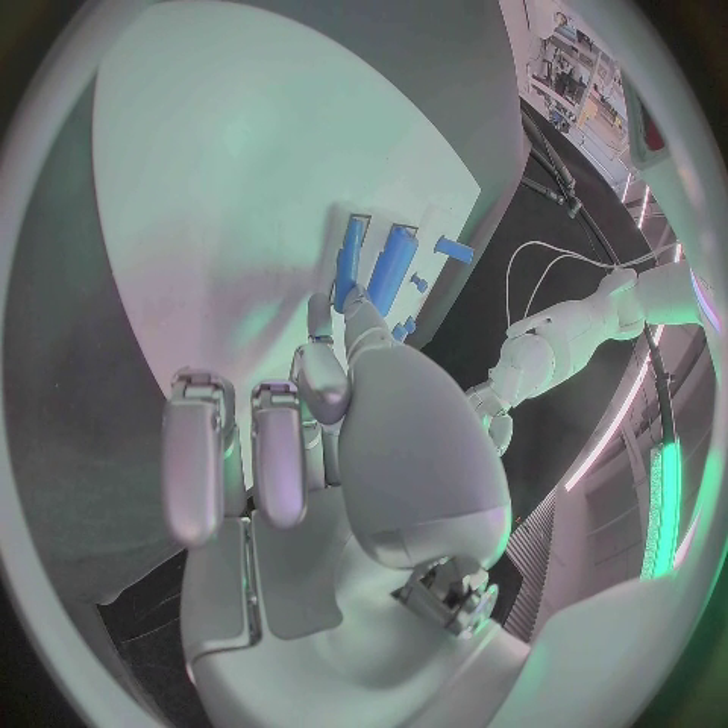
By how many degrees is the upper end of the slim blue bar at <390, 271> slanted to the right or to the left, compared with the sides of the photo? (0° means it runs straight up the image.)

21 degrees to the right.

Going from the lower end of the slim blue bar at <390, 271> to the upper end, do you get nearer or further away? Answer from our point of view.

Nearer.

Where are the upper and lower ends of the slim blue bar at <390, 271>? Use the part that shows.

<406, 229> and <375, 311>

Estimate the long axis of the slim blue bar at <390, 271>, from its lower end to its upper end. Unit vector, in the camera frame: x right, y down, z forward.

x=0.34, y=-0.64, z=-0.69

